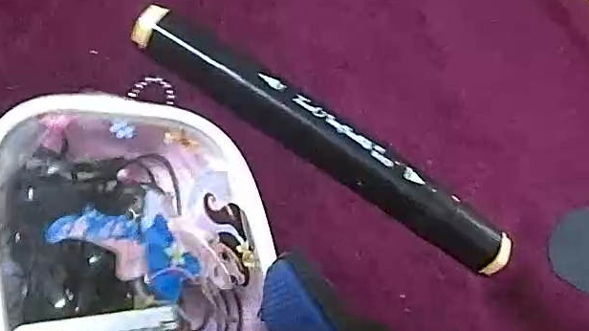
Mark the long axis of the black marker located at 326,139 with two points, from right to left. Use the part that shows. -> 505,268 and 137,18
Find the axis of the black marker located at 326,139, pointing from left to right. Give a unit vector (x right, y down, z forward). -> (0.83, 0.55, 0.11)
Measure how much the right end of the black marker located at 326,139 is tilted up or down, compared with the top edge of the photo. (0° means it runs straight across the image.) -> 34° down
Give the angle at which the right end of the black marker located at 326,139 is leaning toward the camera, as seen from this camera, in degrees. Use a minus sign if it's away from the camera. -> -8
